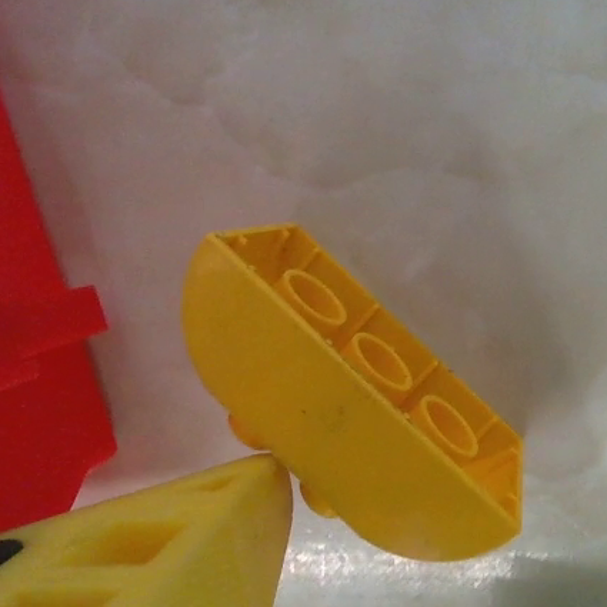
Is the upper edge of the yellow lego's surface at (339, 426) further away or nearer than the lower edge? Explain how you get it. Normal (right, down, forward): (-0.37, 0.18, -0.91)
Result: nearer
